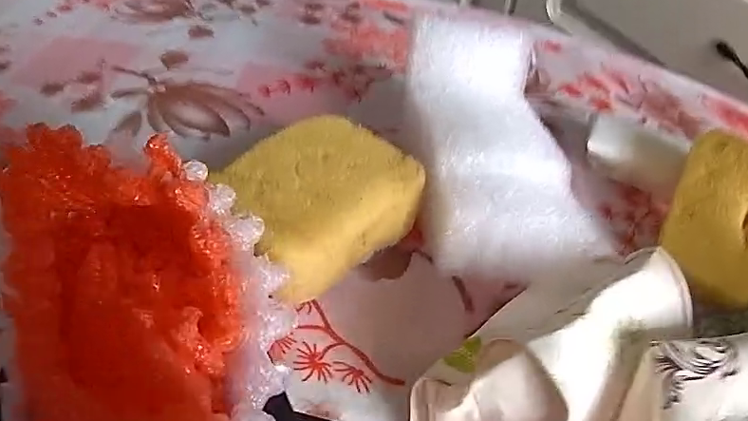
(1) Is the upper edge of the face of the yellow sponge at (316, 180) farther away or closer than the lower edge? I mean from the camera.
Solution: Farther away.
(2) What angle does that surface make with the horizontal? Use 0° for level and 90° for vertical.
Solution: 2 deg.
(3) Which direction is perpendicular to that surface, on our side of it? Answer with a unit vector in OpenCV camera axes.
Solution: [0.16, -0.74, -0.65]
